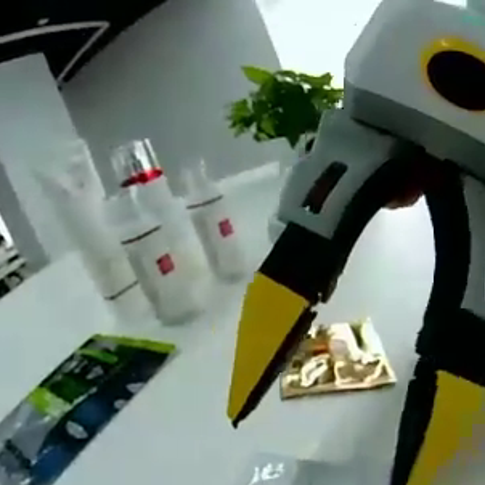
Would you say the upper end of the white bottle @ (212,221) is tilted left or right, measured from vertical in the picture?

Left

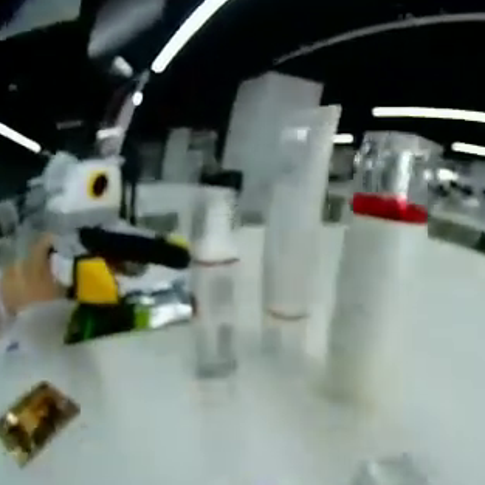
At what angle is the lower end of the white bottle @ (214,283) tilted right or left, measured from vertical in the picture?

0°

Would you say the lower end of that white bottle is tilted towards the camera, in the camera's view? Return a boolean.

False

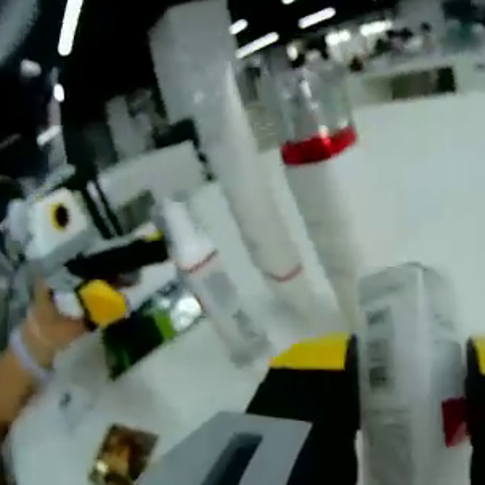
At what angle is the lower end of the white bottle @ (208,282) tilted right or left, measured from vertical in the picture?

Right by 29°

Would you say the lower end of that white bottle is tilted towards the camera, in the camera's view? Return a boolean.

False

